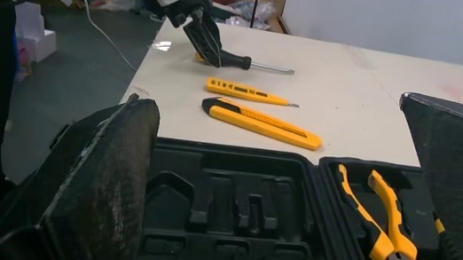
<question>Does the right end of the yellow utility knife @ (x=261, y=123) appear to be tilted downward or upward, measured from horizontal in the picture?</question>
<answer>Downward</answer>
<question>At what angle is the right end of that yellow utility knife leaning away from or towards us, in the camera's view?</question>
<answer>Towards us by 6 degrees</answer>
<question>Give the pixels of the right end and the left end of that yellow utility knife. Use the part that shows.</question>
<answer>(x=321, y=145) and (x=202, y=102)</answer>
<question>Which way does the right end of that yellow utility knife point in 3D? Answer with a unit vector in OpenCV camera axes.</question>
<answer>x=0.92, y=0.34, z=-0.17</answer>
